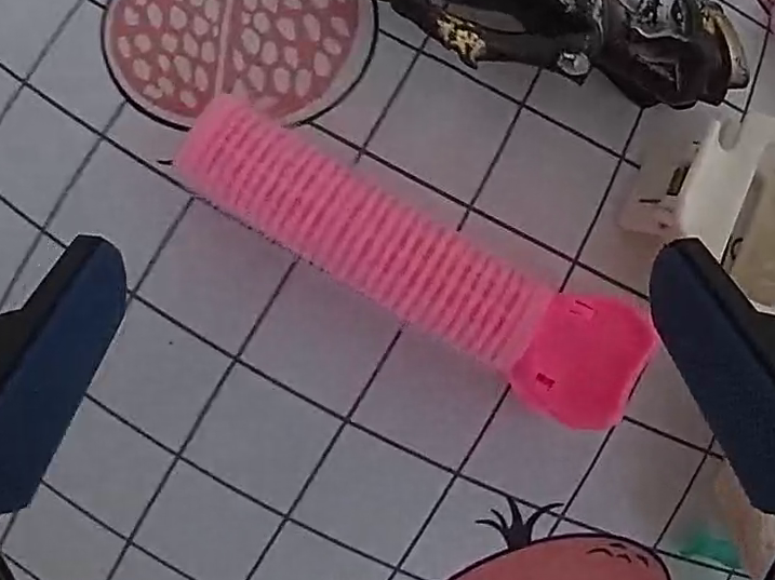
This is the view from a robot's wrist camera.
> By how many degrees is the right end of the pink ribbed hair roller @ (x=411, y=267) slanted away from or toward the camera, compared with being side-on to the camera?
Toward the camera by 2°.
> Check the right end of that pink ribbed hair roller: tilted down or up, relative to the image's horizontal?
Down.
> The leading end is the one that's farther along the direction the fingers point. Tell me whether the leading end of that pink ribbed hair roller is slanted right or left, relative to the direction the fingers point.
Left.
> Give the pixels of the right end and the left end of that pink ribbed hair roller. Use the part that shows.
(x=635, y=392) and (x=193, y=125)
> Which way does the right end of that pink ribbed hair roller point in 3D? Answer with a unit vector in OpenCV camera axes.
[0.85, 0.53, -0.04]
